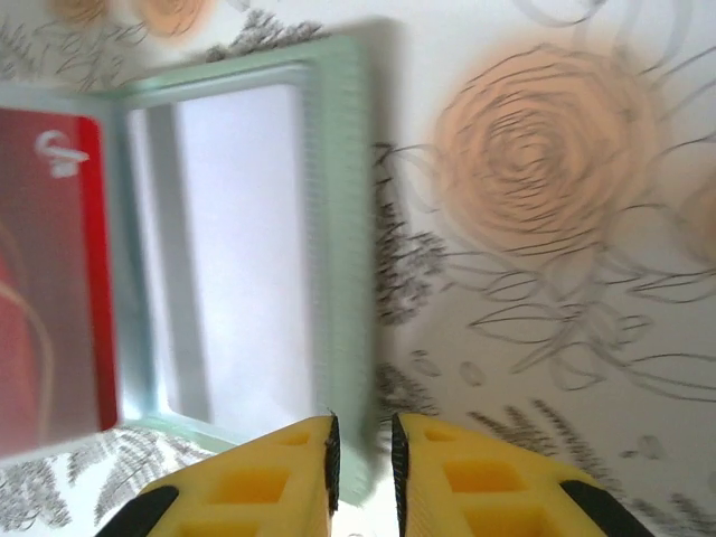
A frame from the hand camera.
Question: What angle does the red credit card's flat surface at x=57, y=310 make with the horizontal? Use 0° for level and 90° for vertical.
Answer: 72°

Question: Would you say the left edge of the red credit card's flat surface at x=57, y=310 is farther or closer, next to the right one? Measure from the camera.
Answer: closer

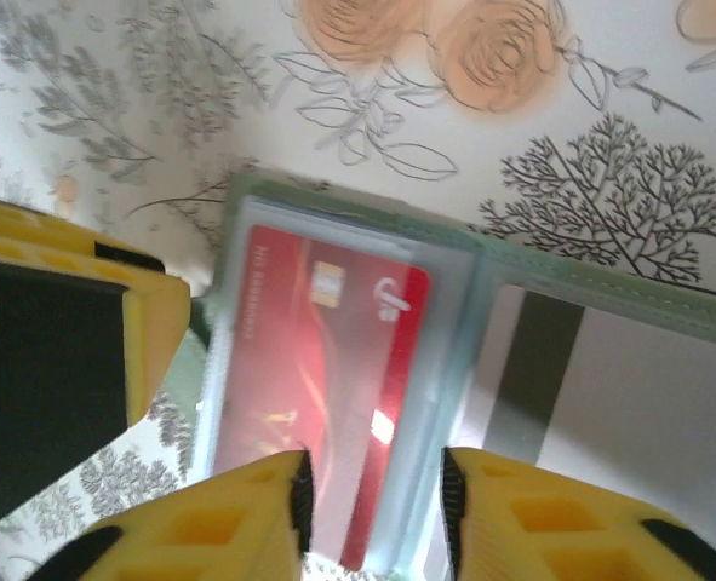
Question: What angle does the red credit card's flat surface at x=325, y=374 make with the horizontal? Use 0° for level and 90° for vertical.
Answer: 3°

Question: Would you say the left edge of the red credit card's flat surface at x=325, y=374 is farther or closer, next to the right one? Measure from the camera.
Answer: farther

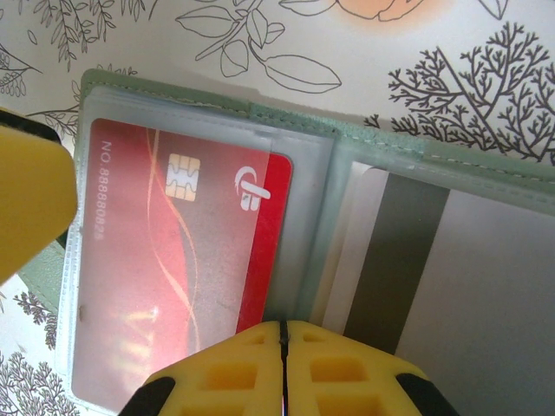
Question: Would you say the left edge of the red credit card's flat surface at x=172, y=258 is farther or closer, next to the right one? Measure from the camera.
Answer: farther

